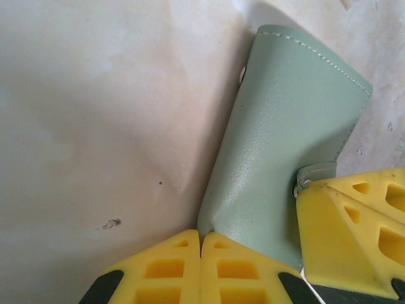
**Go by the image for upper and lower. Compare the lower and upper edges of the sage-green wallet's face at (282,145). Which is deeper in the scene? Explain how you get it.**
Normal (right, down, forward): x=0.44, y=0.32, z=-0.84
Result: the lower edge

